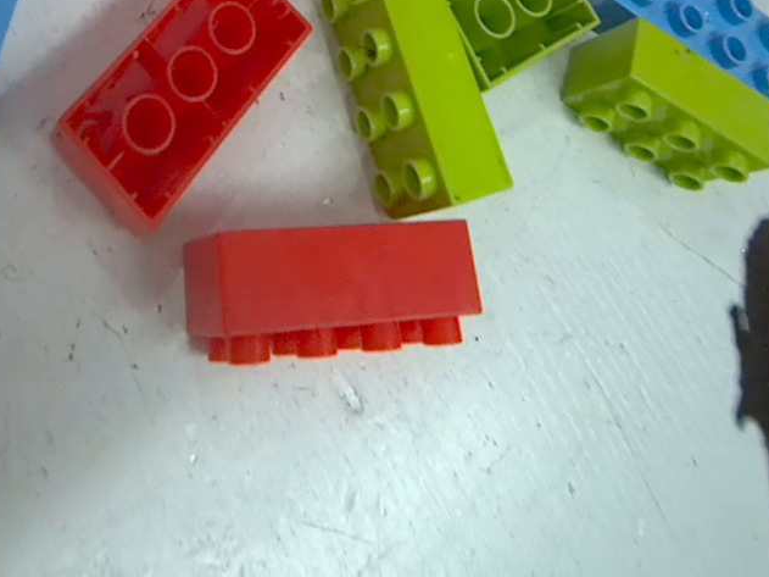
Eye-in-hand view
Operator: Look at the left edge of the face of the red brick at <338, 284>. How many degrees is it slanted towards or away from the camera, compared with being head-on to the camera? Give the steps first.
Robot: Normal (right, down, forward): [0.45, -0.08, -0.89]
Result: 24 degrees towards
